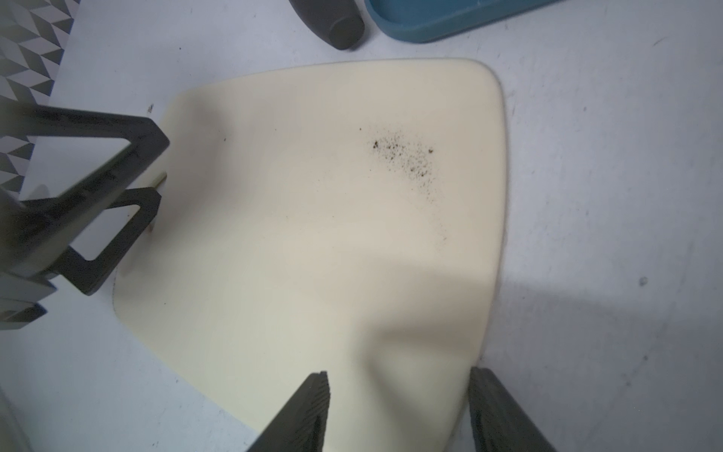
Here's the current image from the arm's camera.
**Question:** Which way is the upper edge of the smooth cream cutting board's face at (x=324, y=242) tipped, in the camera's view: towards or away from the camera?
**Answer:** away from the camera

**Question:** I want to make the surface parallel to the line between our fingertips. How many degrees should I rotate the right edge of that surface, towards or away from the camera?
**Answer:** turn it away from the camera by 24 deg

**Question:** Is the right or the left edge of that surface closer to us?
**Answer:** the right edge

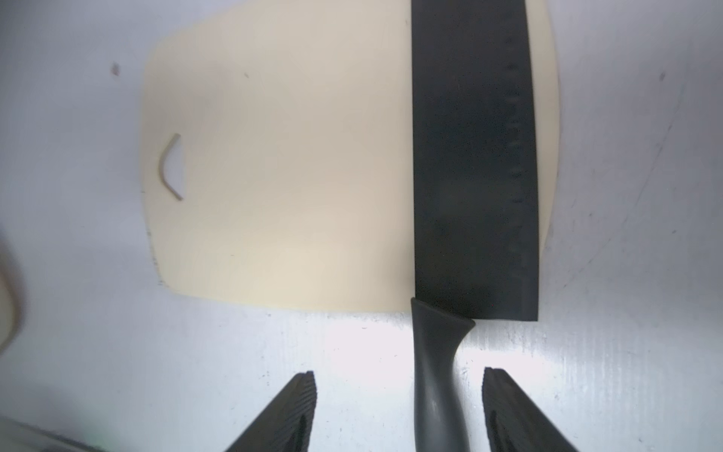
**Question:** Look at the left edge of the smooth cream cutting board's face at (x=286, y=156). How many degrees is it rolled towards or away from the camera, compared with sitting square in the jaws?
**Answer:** away from the camera by 16 deg

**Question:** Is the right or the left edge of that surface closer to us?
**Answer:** the right edge

